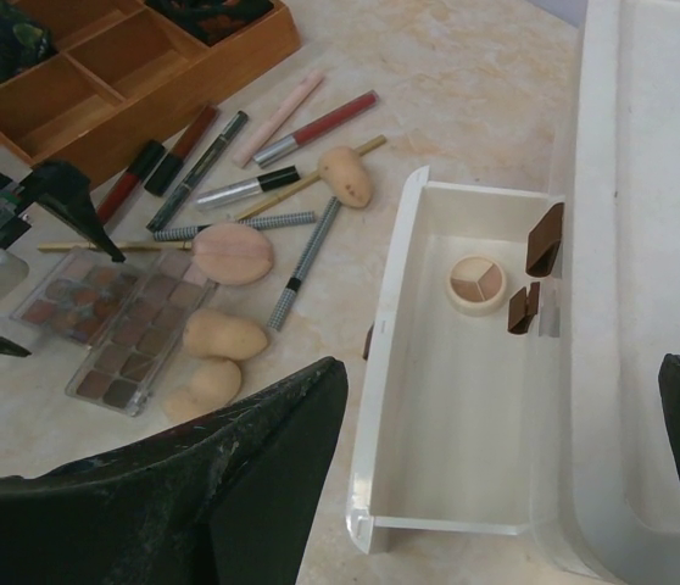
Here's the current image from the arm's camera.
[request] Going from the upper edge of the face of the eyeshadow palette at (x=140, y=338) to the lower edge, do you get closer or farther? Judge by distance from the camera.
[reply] Closer.
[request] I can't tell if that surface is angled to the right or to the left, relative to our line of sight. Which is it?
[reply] To the left.
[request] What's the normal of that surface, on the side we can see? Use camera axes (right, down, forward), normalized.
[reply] [-0.18, -0.45, -0.88]
